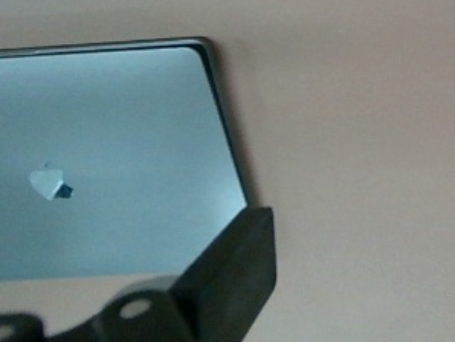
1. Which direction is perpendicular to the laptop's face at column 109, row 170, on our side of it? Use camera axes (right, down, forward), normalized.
[-0.37, 0.57, -0.74]
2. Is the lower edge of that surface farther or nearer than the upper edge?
Farther.
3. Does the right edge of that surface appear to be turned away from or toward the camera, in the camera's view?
Toward.
